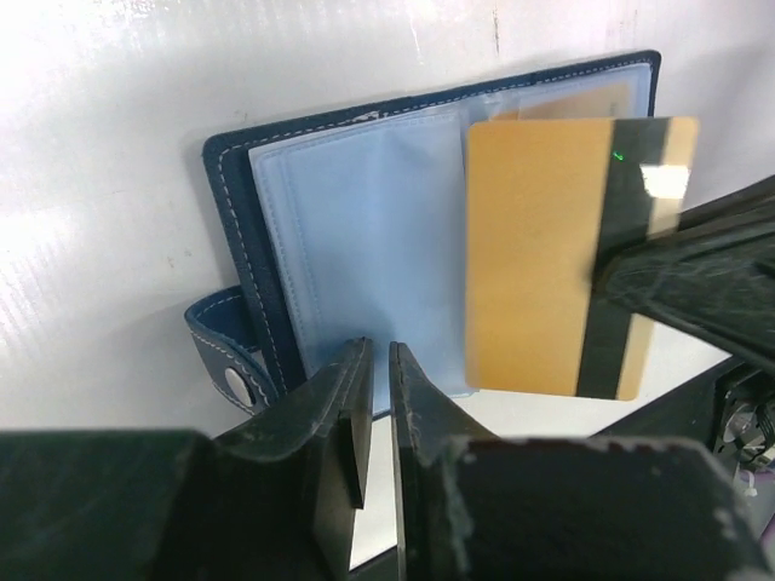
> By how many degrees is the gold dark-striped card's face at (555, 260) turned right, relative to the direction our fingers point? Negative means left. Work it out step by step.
Normal (right, down, forward): x=-0.31, y=0.41, z=-0.86
Fingers: x=0.02, y=-0.77, z=0.64
Result: -18
